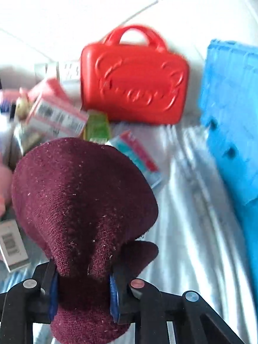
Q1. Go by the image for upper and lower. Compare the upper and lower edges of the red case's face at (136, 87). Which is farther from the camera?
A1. Lower

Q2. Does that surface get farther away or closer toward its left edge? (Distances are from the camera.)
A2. Closer

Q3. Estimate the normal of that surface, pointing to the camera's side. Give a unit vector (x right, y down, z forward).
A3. [0.14, 0.62, -0.77]

